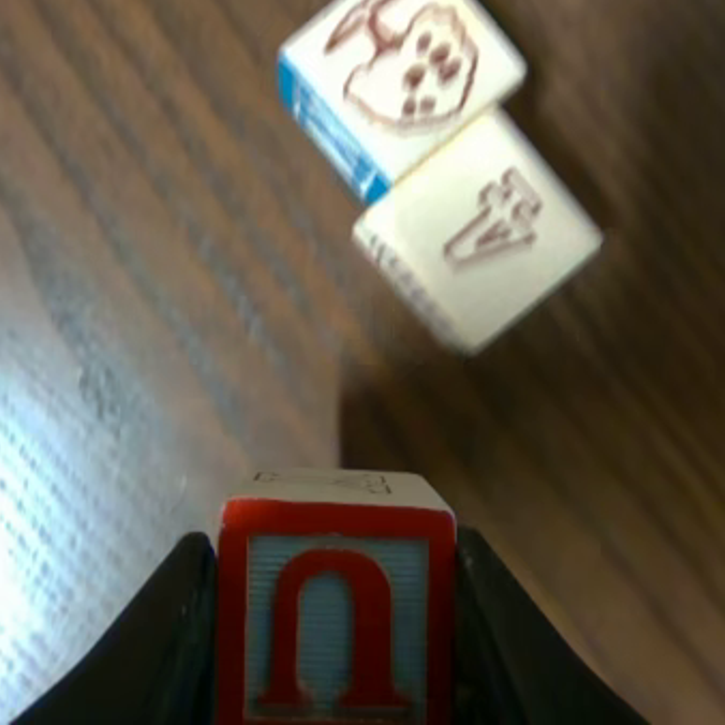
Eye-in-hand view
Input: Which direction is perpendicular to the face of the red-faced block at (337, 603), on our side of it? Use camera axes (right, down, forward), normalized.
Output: x=0.13, y=-0.13, z=-0.98
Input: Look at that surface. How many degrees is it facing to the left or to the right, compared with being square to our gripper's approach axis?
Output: right by 5°
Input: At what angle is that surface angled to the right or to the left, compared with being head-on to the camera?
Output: right by 5°
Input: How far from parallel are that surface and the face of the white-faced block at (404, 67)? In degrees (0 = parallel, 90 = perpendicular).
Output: 10°
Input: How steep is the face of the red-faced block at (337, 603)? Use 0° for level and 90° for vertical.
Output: 13°
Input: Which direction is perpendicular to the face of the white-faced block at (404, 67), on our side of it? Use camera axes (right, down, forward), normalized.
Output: x=0.11, y=0.05, z=-0.99
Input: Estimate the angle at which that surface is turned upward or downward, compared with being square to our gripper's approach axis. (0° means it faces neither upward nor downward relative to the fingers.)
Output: up by 24°
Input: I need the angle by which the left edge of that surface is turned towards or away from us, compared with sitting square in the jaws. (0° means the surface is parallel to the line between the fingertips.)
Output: towards by 3°
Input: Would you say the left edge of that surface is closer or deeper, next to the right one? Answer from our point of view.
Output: closer
